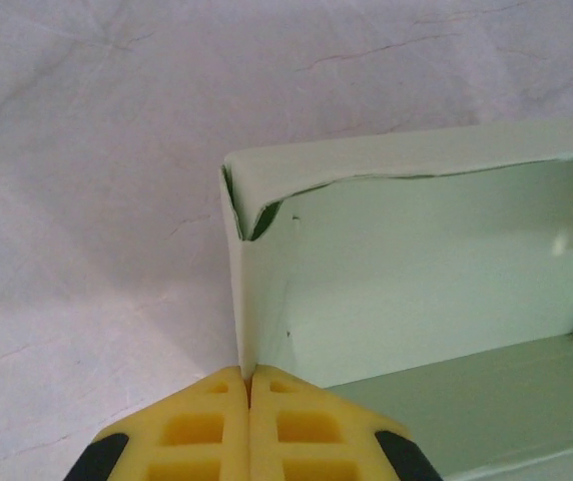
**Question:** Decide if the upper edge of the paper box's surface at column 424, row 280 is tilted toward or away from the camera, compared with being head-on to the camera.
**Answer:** Toward

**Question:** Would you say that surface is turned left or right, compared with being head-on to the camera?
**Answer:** Right

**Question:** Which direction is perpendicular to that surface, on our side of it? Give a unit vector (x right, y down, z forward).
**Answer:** (0.31, 0.21, -0.93)

